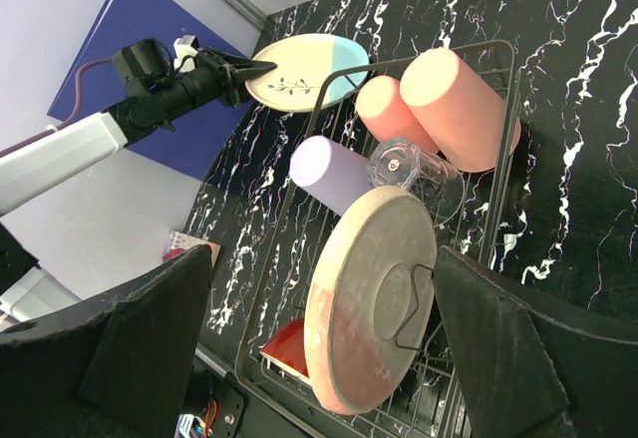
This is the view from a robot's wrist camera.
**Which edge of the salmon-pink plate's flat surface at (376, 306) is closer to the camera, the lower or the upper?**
upper

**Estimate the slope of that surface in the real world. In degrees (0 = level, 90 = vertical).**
85 degrees

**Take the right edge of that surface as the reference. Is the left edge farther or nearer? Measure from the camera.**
nearer

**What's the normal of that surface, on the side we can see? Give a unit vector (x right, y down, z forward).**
[0.76, 0.14, -0.63]

